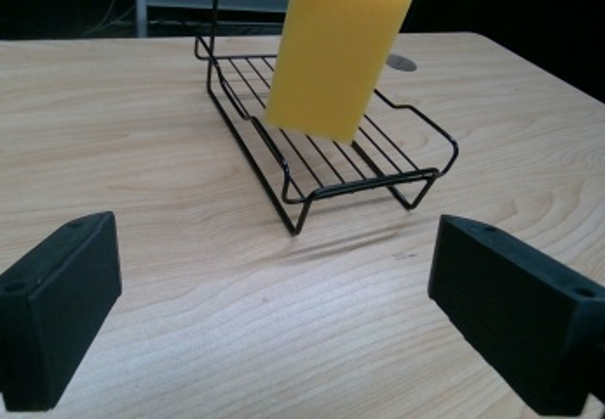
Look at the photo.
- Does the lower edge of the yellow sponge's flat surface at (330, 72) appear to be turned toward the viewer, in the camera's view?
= no
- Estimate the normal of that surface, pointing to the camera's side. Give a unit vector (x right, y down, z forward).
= (-0.06, 0.68, -0.73)
